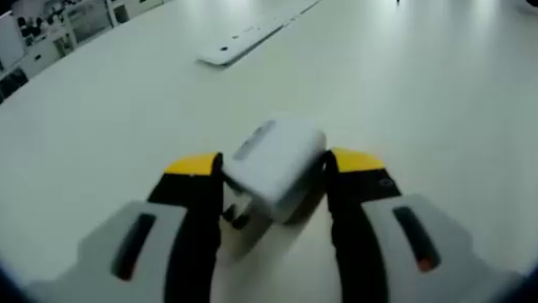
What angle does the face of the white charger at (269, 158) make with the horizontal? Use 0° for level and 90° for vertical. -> 0 degrees
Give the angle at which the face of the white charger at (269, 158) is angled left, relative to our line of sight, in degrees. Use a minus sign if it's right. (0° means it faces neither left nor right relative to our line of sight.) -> 12
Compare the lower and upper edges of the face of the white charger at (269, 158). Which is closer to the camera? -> lower
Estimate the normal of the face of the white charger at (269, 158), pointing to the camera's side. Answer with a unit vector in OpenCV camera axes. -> (-0.17, -0.59, -0.79)
